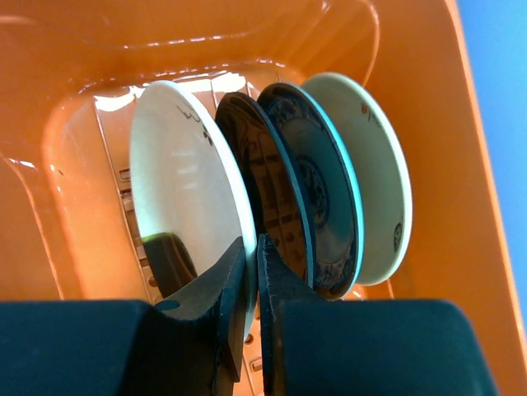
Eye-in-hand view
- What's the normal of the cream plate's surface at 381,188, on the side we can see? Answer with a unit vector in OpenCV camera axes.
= (-0.94, 0.22, -0.28)
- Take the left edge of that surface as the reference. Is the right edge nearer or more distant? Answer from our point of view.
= Nearer
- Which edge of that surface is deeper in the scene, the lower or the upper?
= The lower edge
